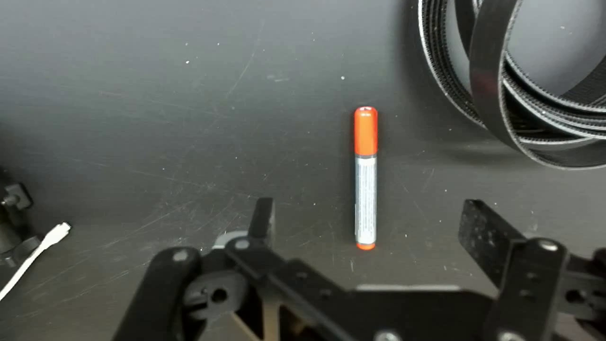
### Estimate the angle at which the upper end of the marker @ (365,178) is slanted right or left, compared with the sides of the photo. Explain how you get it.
Ends: upper (365,106); lower (366,249)
Result: 0°.

